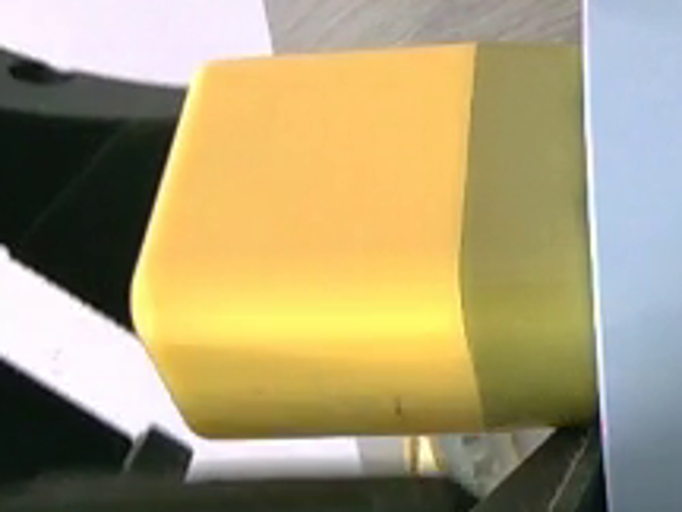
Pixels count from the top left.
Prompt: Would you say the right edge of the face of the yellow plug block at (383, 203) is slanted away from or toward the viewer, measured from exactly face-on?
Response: toward

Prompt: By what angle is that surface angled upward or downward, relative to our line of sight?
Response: up by 43°

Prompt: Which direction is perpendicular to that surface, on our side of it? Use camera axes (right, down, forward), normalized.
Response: x=-0.27, y=-0.63, z=-0.73

